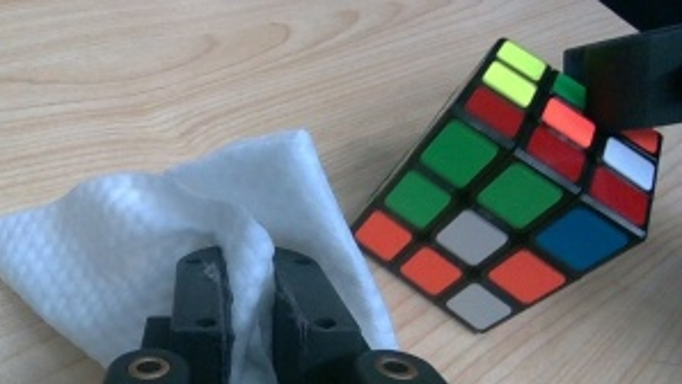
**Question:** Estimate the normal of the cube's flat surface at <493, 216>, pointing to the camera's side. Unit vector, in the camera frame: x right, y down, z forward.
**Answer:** x=-0.39, y=0.48, z=-0.78

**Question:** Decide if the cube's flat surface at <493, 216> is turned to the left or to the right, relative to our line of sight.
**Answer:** left

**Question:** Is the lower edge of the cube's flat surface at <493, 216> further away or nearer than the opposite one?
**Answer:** further away

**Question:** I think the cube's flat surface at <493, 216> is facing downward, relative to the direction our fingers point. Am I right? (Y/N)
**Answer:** Y

